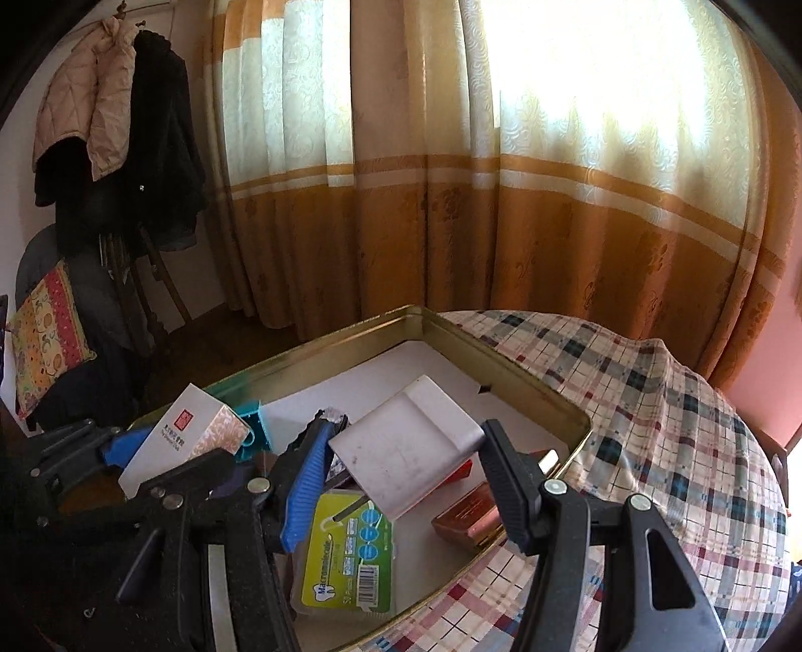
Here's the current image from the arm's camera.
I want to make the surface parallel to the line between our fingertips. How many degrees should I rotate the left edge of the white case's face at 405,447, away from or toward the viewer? turn it toward the viewer by 3°
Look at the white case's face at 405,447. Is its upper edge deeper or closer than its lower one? deeper
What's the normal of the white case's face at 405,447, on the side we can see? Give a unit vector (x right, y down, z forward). (-0.06, -0.59, -0.80)
